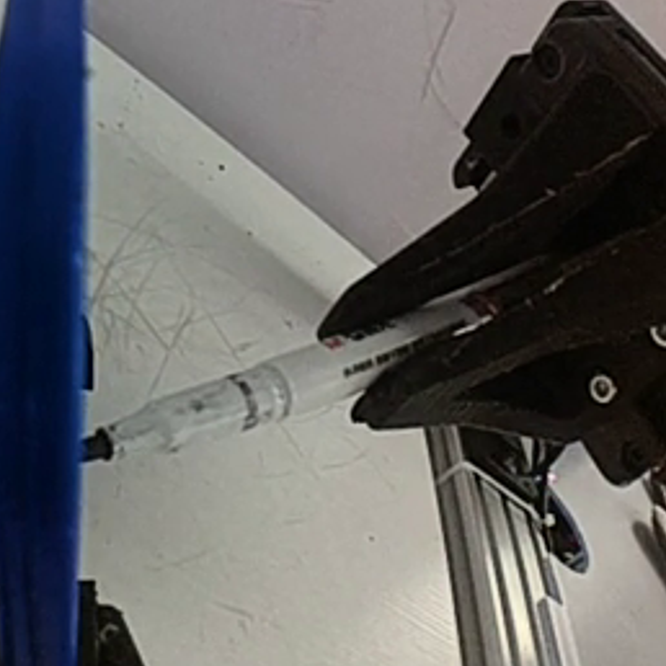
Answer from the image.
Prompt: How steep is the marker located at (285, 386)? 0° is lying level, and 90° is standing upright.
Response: 28°.

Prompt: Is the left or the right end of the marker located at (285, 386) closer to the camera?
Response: The left end.

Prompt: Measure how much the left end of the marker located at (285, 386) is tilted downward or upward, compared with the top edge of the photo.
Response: 21° downward.

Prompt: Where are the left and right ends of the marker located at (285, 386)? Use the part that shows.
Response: (83, 457) and (483, 305)

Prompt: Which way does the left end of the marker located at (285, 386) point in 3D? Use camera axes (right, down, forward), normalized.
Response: (-0.75, 0.26, -0.61)

